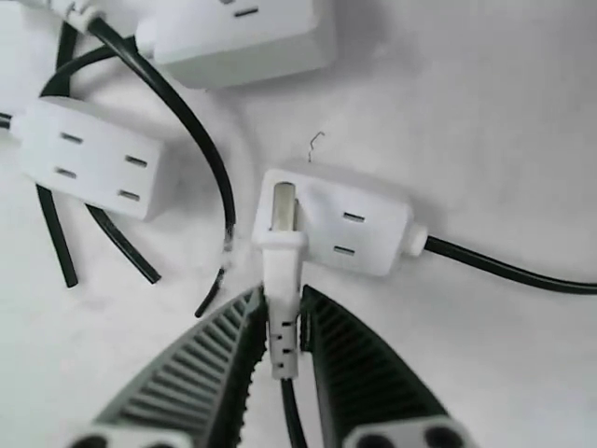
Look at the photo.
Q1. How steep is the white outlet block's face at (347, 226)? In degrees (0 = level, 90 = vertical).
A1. 4 degrees

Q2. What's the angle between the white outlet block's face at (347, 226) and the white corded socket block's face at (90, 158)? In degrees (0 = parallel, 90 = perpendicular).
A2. 7 degrees

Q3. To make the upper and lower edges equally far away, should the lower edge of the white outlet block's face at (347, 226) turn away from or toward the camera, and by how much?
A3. turn it 17 degrees toward the camera

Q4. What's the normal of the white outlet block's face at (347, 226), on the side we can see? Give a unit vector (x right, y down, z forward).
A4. (-0.22, 0.29, -0.93)

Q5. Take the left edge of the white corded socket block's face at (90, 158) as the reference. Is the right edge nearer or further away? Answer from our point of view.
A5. nearer

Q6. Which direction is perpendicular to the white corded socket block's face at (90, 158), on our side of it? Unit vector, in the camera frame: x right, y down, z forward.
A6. (-0.10, 0.25, -0.96)

